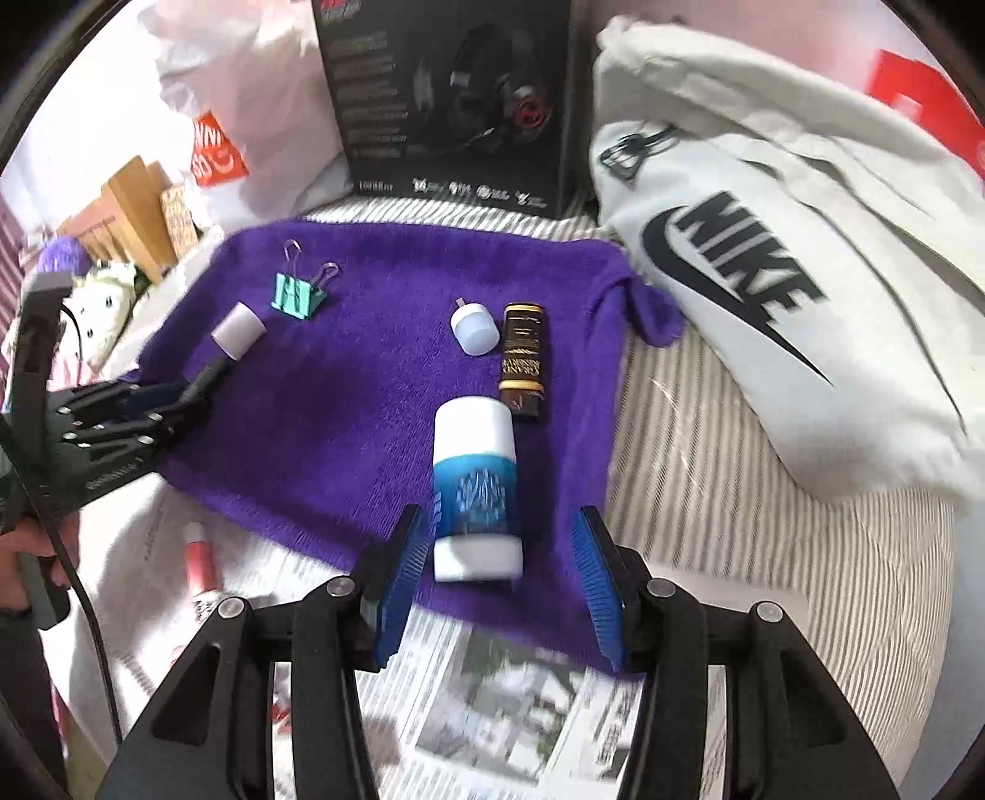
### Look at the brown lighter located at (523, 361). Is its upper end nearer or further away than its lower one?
Further away

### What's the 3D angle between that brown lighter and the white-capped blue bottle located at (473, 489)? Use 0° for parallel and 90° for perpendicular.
7°

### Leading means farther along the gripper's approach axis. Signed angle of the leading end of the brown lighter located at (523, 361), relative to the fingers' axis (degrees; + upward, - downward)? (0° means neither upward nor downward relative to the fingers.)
47

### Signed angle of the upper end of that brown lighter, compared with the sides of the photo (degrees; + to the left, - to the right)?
-1

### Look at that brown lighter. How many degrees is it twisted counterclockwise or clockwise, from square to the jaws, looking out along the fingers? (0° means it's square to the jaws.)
CW by 4°

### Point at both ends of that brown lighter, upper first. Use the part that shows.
(524, 303) and (522, 419)

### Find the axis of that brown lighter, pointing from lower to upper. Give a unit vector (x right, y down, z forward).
[0.06, -0.86, 0.51]

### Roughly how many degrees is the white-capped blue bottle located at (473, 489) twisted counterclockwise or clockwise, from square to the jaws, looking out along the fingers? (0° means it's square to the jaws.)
CCW by 6°

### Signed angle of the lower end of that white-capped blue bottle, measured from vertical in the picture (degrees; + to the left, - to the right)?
-3

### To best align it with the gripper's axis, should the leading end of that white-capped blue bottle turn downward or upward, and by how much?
Turn it down by 47°

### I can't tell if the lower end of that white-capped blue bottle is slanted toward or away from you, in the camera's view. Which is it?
Toward

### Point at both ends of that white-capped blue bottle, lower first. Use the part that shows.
(479, 581) and (469, 396)

